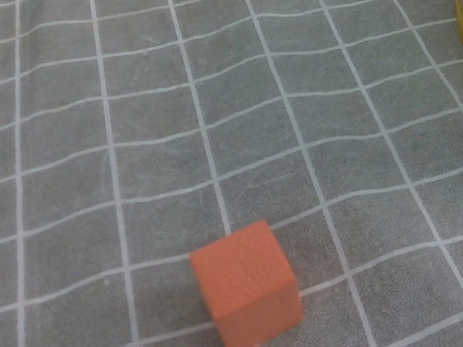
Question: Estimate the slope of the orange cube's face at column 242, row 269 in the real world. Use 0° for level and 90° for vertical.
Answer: 0 degrees

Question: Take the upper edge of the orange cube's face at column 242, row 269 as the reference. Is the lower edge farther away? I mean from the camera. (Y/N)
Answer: N

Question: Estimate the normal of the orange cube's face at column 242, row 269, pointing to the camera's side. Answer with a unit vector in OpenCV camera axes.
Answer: (-0.15, -0.61, -0.78)

